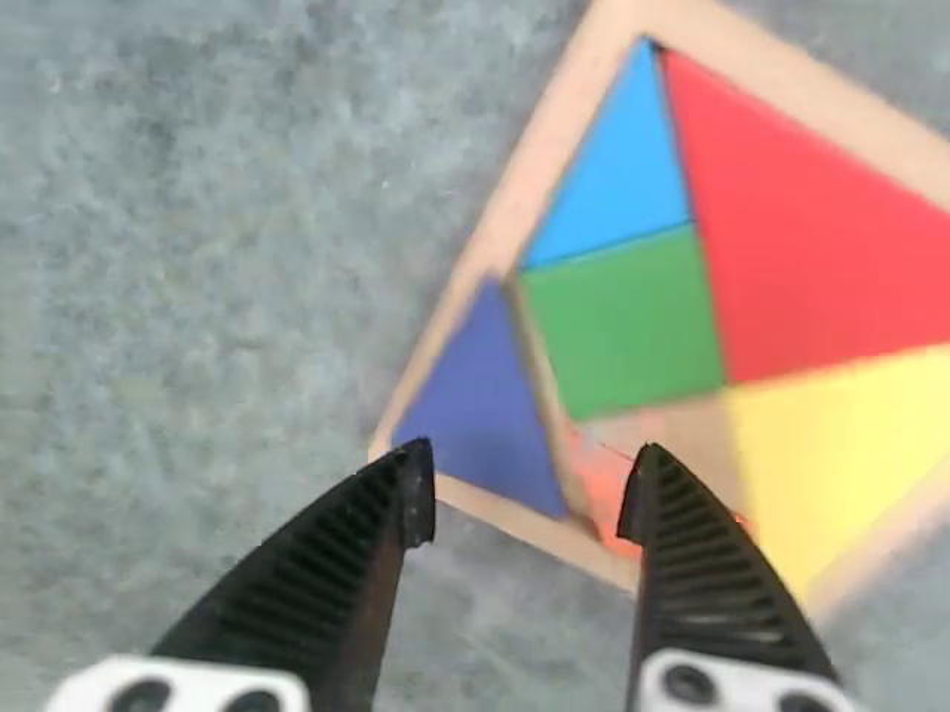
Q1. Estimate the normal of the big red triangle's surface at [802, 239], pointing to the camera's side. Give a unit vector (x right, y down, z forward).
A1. x=-0.08, y=0.47, z=-0.88

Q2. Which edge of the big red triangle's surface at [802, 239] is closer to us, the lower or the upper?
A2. upper

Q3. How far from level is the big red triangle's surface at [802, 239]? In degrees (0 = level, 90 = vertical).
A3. 3 degrees

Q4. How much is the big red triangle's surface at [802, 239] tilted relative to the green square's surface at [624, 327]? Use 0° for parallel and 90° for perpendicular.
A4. 1 degree

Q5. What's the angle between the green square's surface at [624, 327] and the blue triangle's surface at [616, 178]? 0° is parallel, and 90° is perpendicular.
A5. 1 degree

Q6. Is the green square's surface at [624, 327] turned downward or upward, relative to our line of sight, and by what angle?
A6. down by 26 degrees

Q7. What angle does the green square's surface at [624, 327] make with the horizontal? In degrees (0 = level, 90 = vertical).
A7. 2 degrees

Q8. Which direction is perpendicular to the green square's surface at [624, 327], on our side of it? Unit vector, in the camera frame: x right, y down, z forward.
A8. x=-0.07, y=0.48, z=-0.88

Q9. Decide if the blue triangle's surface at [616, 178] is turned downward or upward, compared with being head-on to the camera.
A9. down

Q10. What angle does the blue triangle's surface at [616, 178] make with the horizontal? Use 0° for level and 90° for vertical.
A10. 1 degree

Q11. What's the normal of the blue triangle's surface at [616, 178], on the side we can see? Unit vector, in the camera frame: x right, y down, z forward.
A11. x=-0.05, y=0.47, z=-0.88

